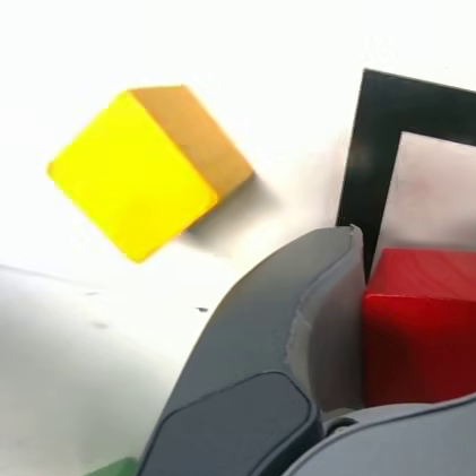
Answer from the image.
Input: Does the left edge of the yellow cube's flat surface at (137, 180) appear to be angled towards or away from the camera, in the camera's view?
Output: away
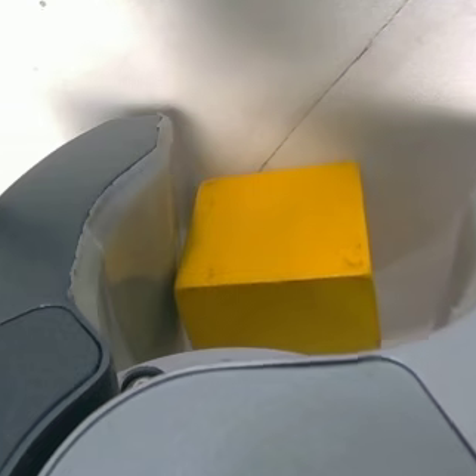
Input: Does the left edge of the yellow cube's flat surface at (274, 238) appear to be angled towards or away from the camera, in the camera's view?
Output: away
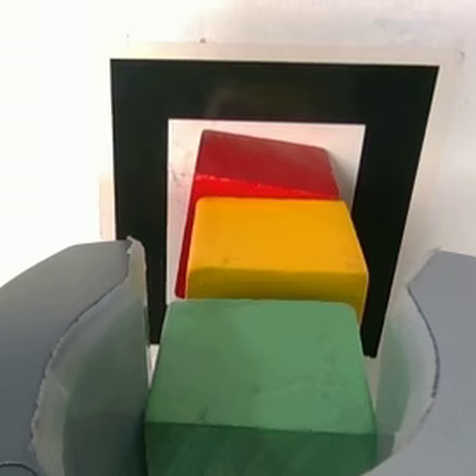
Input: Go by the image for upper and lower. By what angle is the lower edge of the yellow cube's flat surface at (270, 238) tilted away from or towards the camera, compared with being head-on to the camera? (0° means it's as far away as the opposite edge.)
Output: 62 degrees towards
